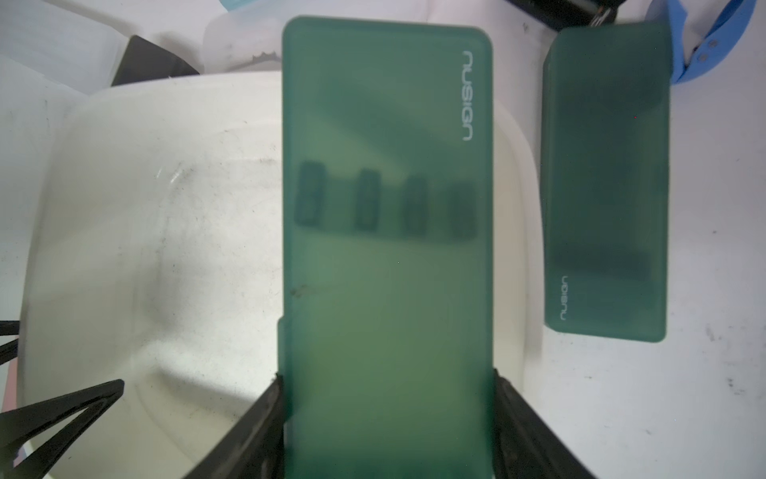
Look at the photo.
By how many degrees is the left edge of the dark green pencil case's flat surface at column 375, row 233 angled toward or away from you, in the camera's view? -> 1 degree toward me
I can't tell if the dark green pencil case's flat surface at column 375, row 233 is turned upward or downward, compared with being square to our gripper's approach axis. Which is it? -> upward
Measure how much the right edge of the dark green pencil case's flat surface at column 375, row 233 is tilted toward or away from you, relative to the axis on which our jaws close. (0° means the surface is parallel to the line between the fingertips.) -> 3 degrees away from me
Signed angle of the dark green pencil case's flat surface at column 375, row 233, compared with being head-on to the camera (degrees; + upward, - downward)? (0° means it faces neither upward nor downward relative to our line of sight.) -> 4
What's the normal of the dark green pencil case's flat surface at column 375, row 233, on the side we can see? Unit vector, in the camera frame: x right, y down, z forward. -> (0.04, -0.05, -1.00)
